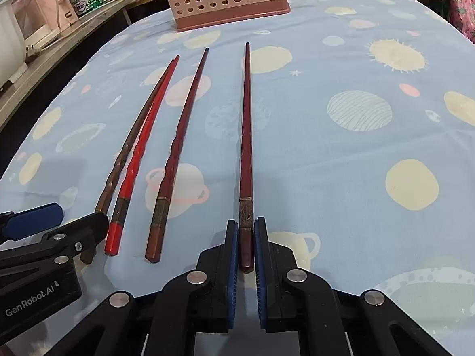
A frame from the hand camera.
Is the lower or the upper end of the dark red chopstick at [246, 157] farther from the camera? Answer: Upper.
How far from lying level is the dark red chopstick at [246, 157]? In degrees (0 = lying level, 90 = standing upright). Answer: 0°.
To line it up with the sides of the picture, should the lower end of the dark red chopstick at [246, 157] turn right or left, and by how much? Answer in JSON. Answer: {"turn": "none", "degrees": 0}
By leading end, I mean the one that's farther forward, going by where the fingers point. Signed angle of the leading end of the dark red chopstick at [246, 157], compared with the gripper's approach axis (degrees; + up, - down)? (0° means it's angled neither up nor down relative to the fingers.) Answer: 38
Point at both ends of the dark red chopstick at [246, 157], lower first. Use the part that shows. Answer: [245, 272] and [247, 43]
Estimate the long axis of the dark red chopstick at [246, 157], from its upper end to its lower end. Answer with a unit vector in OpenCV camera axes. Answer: x=-0.03, y=0.82, z=-0.57
